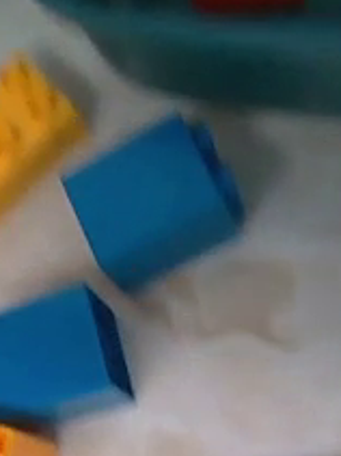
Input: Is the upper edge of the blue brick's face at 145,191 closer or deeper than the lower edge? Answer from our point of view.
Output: deeper
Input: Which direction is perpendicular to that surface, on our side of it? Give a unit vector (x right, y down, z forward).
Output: x=-0.20, y=-0.32, z=-0.93
